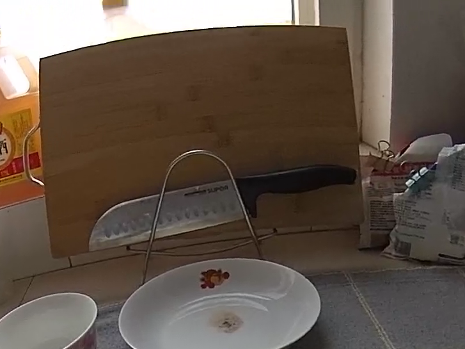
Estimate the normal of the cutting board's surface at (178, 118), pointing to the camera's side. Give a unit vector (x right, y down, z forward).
(0.06, -0.14, -0.99)

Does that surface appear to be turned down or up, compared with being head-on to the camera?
Up

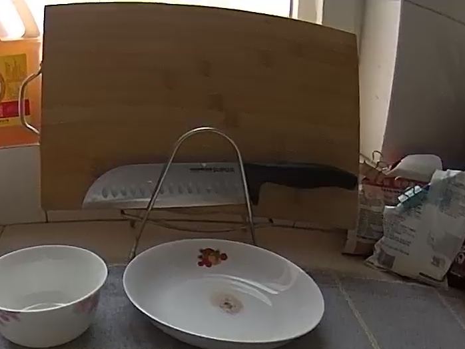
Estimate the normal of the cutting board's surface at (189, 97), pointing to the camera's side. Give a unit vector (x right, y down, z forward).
(0.21, -0.08, -0.97)

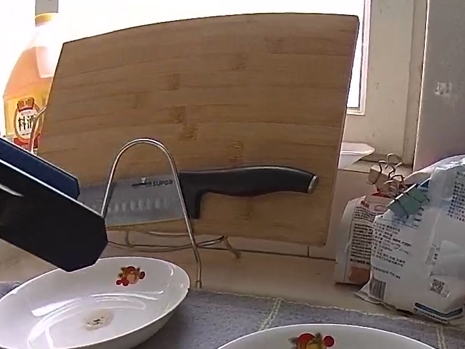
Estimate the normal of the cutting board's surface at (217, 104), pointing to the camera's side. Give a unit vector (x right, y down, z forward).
(-0.34, -0.23, -0.91)

